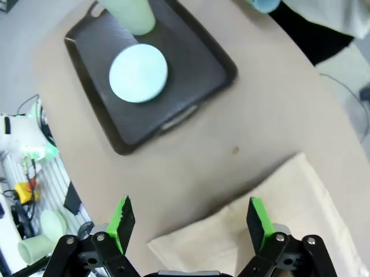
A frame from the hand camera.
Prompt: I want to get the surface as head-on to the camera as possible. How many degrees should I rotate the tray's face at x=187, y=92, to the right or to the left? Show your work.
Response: Normal (right, down, forward): [-0.19, -0.06, -0.98]
Result: Turn it 11 degrees right.

